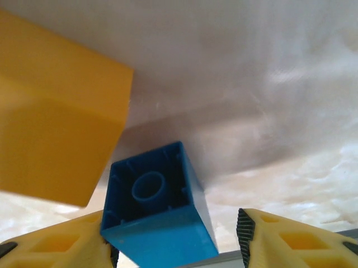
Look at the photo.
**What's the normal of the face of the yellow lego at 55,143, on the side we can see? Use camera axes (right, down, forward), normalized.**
[0.13, 0.57, -0.81]

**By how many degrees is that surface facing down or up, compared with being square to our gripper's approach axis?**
Down by 10 degrees

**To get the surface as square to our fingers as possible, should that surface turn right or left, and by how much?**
Turn it left by 7 degrees

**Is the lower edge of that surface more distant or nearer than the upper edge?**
More distant

